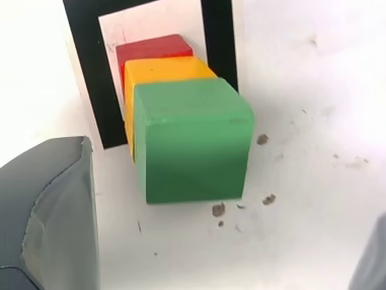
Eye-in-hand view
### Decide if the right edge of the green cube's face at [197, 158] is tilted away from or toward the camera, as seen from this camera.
away from the camera

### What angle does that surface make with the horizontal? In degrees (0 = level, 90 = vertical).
3 degrees

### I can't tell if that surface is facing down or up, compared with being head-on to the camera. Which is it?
down

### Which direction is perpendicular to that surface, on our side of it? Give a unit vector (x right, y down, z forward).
x=0.23, y=0.40, z=-0.89

